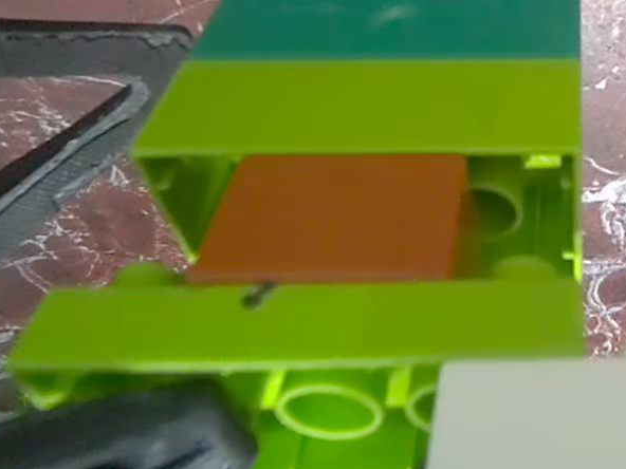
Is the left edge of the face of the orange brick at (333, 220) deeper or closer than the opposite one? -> Deeper.
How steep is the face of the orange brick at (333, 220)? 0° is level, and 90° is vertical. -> 80 degrees.
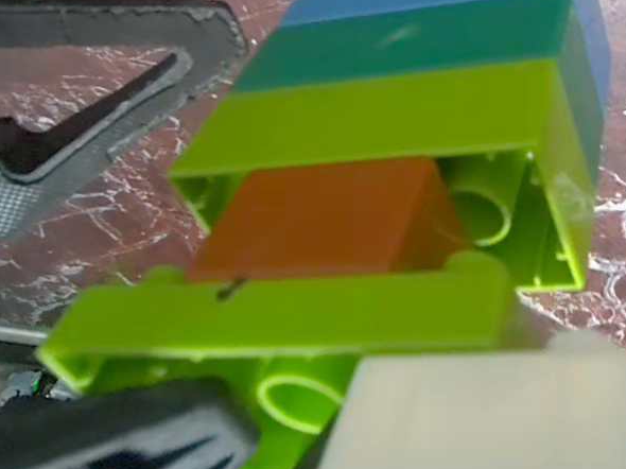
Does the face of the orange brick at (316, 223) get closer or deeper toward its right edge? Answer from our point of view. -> Closer.
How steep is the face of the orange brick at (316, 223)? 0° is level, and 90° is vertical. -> 89 degrees.
